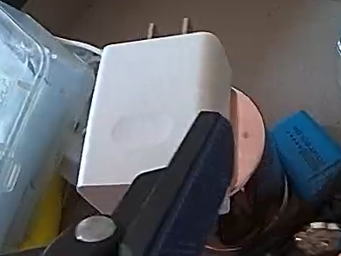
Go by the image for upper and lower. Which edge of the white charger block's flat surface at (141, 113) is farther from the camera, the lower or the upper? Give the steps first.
Normal (right, down, forward): x=-0.38, y=-0.49, z=-0.78
Result: The upper edge
